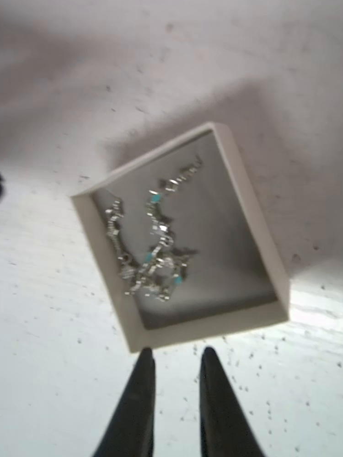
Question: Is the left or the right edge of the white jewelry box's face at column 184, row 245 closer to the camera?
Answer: Right

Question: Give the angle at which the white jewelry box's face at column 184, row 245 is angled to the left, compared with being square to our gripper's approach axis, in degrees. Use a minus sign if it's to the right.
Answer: 20

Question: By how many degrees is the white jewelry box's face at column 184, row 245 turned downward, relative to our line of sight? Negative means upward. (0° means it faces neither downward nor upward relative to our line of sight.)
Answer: 19

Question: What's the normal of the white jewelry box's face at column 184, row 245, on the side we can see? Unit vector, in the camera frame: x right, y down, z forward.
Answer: (-0.35, 0.26, -0.90)

